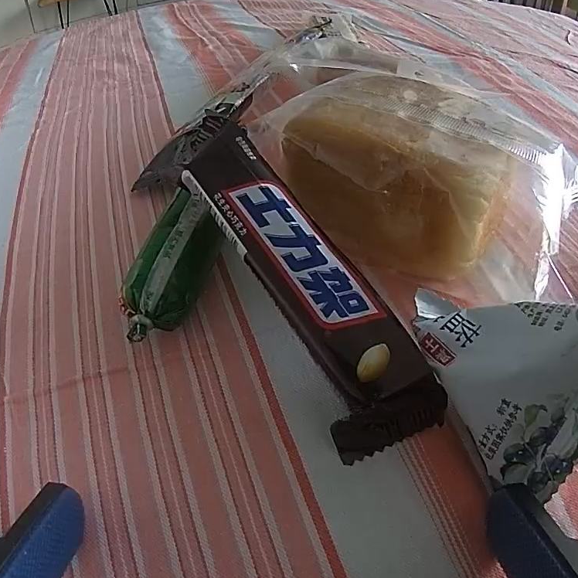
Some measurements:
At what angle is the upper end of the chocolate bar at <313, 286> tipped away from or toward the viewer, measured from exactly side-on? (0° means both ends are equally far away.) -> Away from the viewer by 16 degrees
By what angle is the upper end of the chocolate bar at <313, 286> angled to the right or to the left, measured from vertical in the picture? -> To the left by 37 degrees
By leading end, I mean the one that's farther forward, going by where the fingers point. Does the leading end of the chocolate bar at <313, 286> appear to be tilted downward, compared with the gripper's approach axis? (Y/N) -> N
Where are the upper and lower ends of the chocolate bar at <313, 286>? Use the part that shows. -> <201, 140> and <421, 437>
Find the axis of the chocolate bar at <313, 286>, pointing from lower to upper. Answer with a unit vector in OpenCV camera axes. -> x=-0.57, y=-0.78, z=0.26
